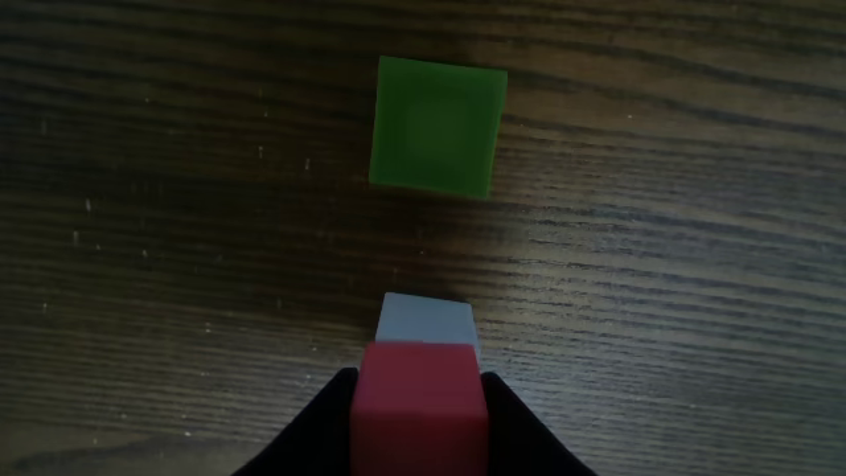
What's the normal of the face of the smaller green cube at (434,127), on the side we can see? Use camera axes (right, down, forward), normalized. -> [-0.02, 0.25, -0.97]
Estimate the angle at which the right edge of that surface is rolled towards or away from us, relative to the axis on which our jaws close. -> 1° away from us
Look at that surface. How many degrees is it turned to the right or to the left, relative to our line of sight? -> 0°
